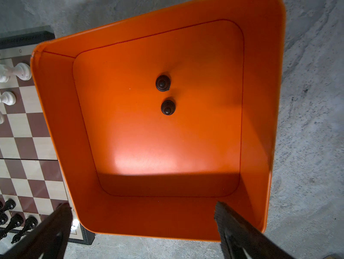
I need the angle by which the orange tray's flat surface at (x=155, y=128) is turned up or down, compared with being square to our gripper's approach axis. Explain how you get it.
Normal (right, down, forward): (0.00, 0.31, -0.95)
Fingers: (-0.18, -0.46, 0.87)
Result: up by 9°

